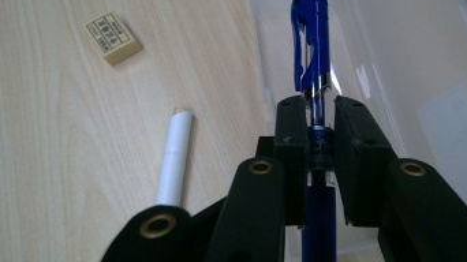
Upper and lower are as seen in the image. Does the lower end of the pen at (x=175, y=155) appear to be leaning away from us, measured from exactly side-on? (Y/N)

N

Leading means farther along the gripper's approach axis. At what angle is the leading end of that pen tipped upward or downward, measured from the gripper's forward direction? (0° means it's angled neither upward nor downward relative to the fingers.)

50° upward

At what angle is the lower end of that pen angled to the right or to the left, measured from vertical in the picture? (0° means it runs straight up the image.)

10° to the left

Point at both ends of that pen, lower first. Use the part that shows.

(x=167, y=205) and (x=183, y=109)

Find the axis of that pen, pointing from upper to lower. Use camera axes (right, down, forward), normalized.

[-0.09, 0.96, -0.27]

